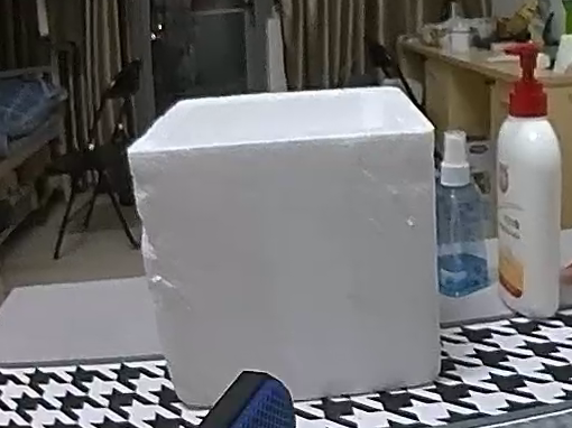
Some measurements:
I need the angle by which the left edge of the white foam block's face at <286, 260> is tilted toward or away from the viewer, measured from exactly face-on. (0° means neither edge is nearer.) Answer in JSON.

{"direction": "away", "degrees": 2}

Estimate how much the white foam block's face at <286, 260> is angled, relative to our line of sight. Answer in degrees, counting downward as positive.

22

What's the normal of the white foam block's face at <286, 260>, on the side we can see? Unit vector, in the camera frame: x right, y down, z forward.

[-0.03, 0.31, -0.95]

